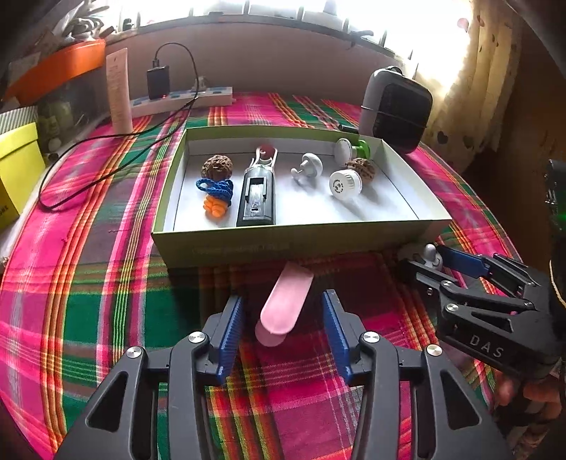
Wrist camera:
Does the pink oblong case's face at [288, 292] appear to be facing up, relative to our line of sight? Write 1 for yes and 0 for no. 1
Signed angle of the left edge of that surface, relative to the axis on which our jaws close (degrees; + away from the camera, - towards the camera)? -10
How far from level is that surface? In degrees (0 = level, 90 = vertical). 5°
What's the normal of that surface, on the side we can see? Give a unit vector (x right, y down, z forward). [0.18, -0.71, -0.68]
